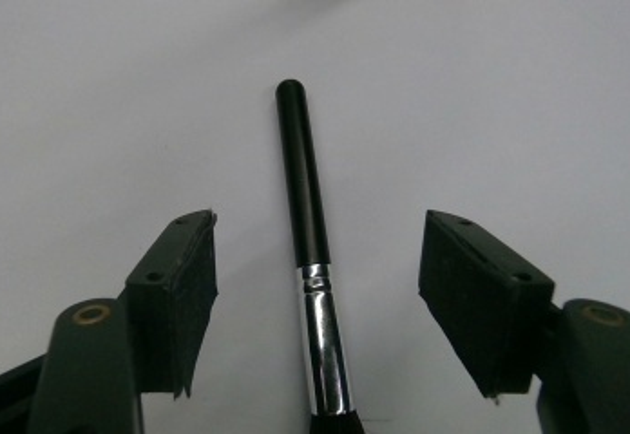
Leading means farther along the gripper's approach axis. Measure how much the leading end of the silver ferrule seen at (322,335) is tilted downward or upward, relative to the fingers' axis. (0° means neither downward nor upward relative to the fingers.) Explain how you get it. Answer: Ends: upper (313,265); lower (331,413)
Axis, lower to upper (right, down, forward): x=-0.12, y=-0.96, z=0.26
Fingers: x=-0.09, y=-0.30, z=0.95
Result: 57° up
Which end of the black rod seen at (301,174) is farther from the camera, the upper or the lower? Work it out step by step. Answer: Ends: upper (287,80); lower (314,264)
Axis, lower to upper (right, down, forward): x=-0.14, y=-0.95, z=0.27
Result: upper
